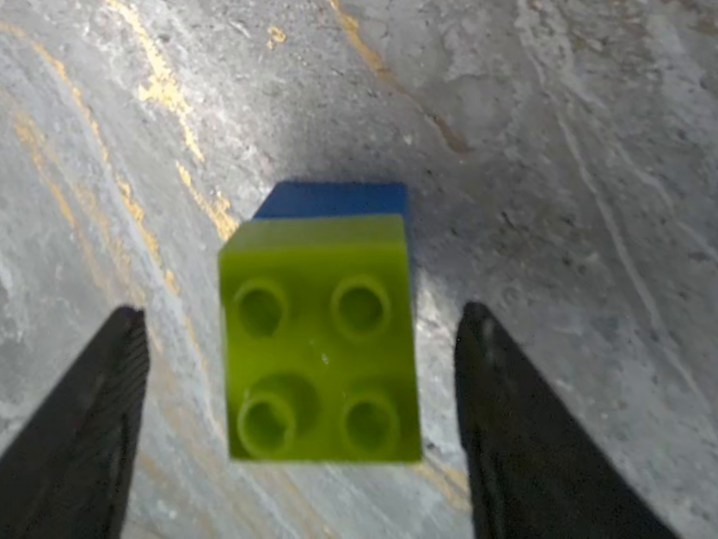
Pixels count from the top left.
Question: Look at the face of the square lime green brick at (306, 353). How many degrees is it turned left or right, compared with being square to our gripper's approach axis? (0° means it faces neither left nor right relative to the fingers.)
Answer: left by 8°

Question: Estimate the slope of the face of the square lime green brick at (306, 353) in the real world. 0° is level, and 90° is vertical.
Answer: 9°

